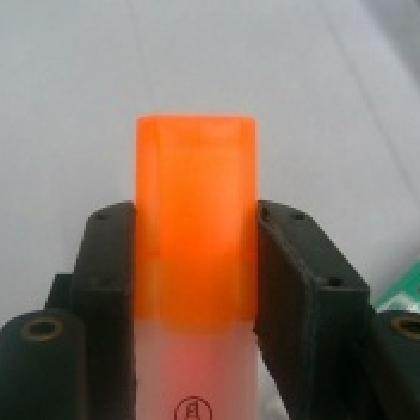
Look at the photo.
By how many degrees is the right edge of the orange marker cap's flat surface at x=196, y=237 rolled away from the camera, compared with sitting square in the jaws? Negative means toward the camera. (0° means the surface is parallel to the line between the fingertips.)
1
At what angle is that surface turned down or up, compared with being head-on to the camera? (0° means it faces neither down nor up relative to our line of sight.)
0 deg
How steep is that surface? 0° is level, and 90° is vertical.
26 deg
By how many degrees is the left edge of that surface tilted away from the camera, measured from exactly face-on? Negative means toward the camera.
-6
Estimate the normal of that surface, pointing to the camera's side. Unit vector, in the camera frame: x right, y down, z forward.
x=0.14, y=-0.05, z=-0.99
